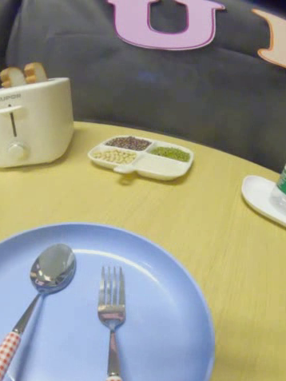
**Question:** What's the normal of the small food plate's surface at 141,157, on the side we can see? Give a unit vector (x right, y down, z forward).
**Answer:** (0.14, -0.82, -0.56)

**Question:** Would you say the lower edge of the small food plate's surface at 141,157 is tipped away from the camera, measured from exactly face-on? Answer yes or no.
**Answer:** No

